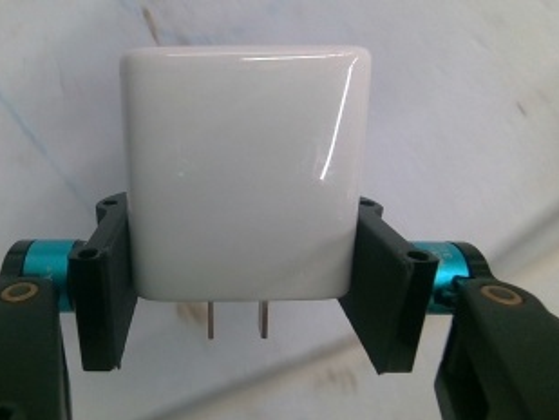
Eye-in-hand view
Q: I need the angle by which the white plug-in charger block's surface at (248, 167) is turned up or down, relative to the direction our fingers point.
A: Up by 2 degrees.
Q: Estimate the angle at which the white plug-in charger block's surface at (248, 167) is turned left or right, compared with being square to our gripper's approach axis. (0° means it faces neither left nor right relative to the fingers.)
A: Left by 2 degrees.
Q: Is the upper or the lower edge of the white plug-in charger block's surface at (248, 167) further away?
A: Lower.
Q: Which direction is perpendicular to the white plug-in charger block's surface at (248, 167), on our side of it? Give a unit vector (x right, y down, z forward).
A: (0.15, 0.25, -0.96)
